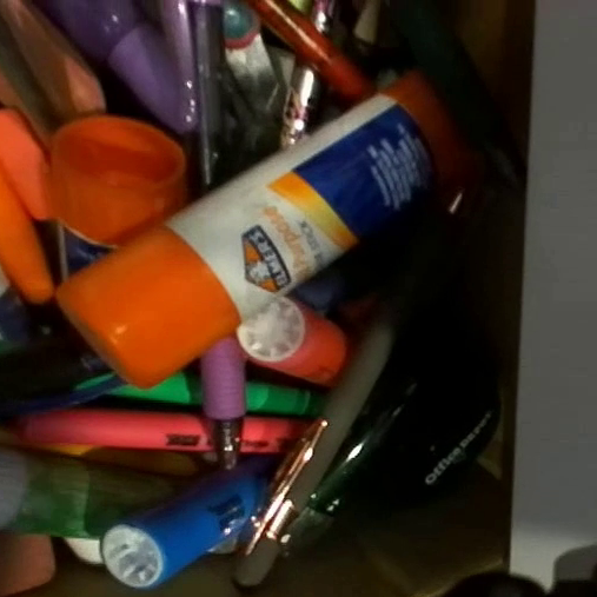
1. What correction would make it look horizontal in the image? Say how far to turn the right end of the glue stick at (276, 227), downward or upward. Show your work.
Ends: right (446, 113); left (94, 348)
Result: turn it downward by 34 degrees
